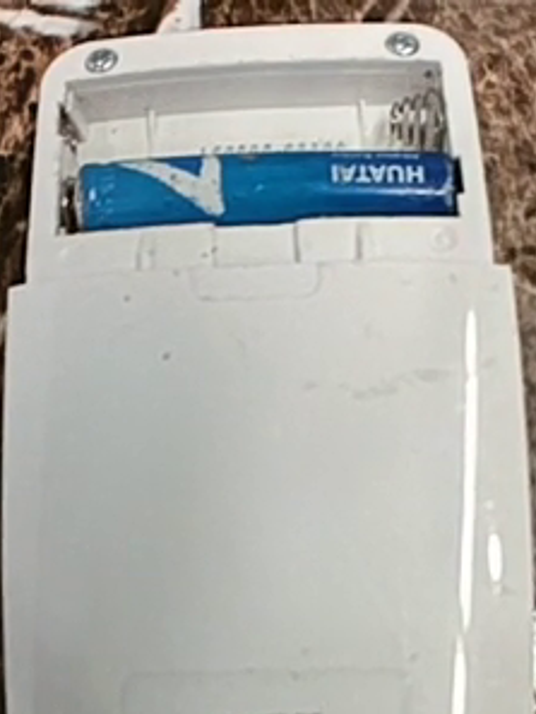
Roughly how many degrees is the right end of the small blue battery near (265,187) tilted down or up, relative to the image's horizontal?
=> 3 degrees up
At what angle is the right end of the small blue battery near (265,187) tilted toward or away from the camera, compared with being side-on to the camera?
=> 0 degrees
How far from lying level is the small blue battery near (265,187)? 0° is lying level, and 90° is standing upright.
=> 2 degrees
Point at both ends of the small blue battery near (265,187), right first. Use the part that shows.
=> (455,184) and (76,204)
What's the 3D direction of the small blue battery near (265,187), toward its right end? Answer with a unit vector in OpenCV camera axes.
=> (1.00, -0.05, -0.01)
